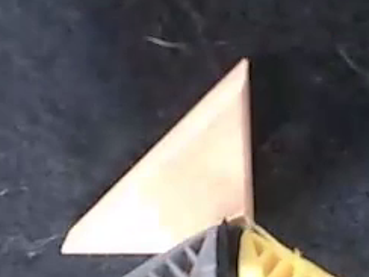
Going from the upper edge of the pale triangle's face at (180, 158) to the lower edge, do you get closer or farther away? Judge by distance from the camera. Farther away.
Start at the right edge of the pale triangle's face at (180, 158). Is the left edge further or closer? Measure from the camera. Further.
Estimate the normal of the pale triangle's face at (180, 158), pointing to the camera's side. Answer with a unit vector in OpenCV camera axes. x=-0.34, y=0.23, z=-0.91
